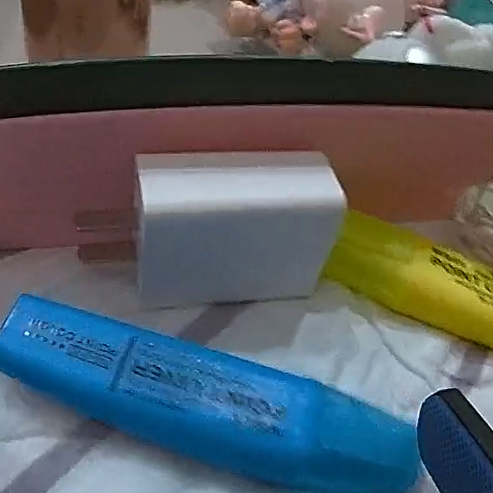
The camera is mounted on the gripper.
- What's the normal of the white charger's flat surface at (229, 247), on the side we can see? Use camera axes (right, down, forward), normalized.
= x=0.22, y=0.71, z=-0.67
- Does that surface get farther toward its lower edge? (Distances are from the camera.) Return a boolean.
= true
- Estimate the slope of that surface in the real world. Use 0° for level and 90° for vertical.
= 85 deg
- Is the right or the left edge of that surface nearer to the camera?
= left
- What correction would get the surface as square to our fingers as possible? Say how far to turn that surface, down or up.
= turn it up by 29 deg
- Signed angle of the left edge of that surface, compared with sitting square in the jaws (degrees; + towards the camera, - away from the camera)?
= 8
